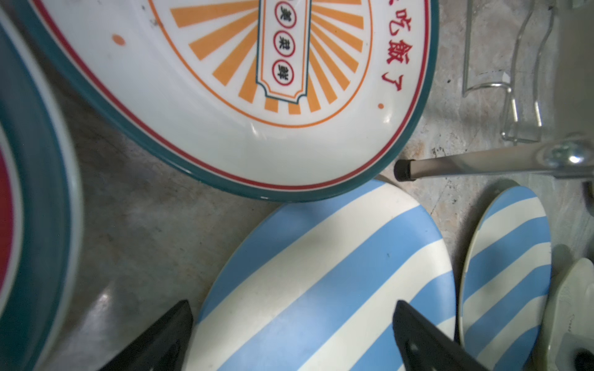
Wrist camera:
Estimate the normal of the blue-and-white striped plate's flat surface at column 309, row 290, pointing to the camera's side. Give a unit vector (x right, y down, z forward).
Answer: (0.47, 0.02, -0.88)
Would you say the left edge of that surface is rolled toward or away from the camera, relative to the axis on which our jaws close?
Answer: Toward the camera.
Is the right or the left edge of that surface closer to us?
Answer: The left edge.
